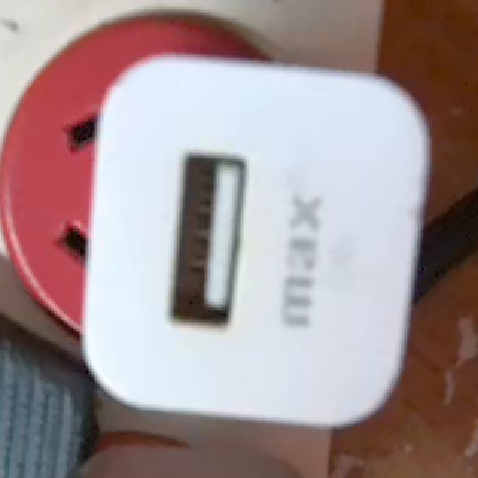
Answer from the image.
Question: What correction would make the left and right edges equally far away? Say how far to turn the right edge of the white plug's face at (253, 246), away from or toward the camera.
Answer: turn it 1 degree away from the camera

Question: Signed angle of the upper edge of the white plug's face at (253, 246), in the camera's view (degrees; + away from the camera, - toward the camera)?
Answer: -8

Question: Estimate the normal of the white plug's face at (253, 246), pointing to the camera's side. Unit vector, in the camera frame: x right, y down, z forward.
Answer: (-0.03, 0.12, -0.99)

